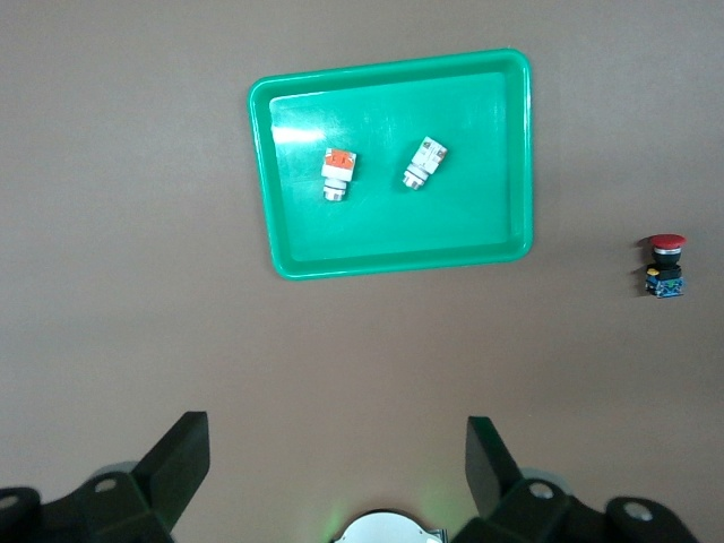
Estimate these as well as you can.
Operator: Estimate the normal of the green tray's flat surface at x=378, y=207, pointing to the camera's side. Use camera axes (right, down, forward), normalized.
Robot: (-0.05, 0.26, -0.96)
